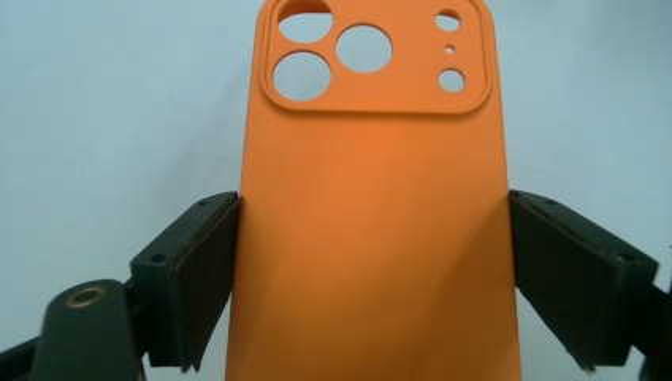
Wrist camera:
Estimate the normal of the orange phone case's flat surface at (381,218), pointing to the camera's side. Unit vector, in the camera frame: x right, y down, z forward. x=0.00, y=-0.19, z=-0.98
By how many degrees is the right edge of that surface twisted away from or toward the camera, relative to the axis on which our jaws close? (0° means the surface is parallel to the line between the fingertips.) 0 deg
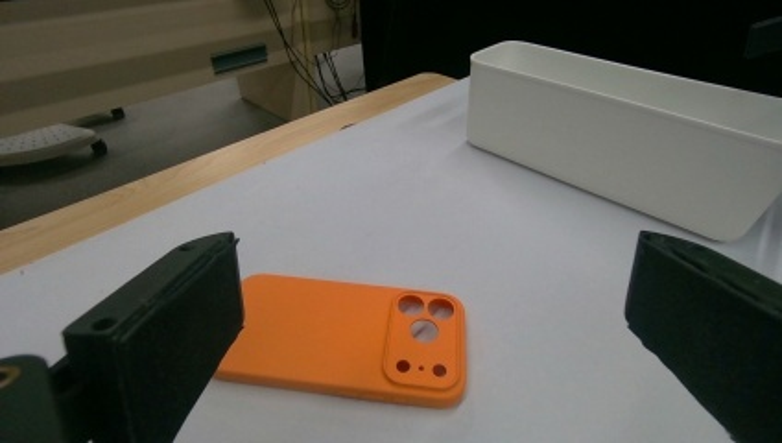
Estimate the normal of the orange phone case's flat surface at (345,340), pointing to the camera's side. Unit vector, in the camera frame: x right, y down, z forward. x=0.00, y=-0.77, z=-0.64
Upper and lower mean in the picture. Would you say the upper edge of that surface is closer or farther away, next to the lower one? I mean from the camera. farther away
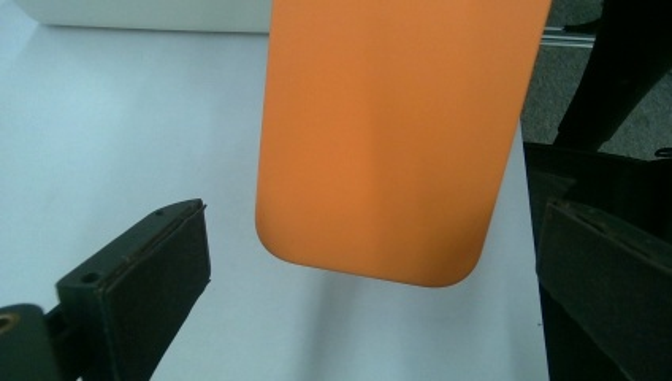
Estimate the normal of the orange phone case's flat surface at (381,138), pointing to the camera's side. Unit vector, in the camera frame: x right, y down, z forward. x=-0.10, y=0.25, z=-0.96
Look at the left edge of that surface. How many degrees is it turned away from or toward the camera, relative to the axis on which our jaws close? 6 deg away from the camera
